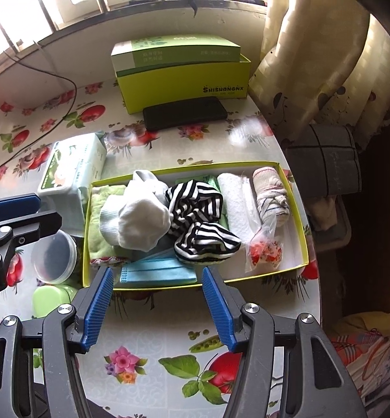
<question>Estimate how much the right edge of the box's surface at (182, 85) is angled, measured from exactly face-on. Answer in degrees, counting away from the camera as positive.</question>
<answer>15</answer>
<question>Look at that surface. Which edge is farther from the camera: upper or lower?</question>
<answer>Lower.</answer>
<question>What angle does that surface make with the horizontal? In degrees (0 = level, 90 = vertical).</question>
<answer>90°.</answer>
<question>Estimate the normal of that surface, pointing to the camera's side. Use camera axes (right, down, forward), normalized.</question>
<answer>x=0.21, y=0.89, z=-0.41</answer>
